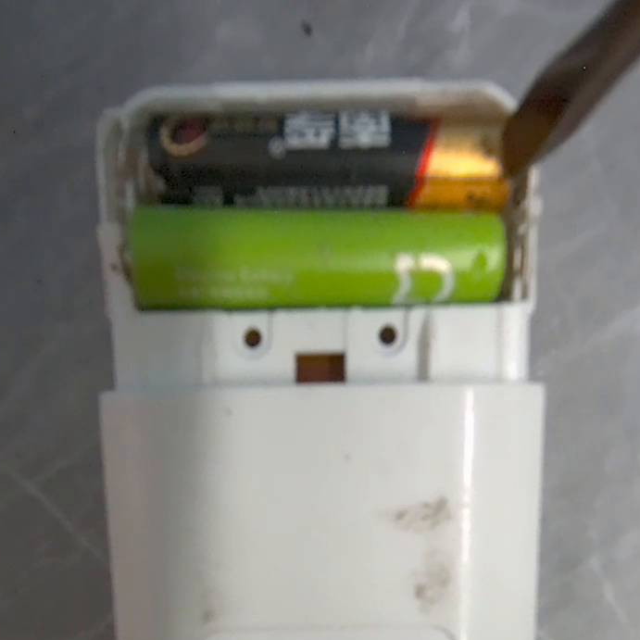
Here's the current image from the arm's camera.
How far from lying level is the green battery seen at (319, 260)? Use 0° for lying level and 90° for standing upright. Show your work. Ends: right (508, 258); left (128, 262)
Axis, left to right (right, down, forward): x=1.00, y=-0.02, z=0.01
Up: x=-0.13, y=-0.15, z=-0.98
Result: 8°.
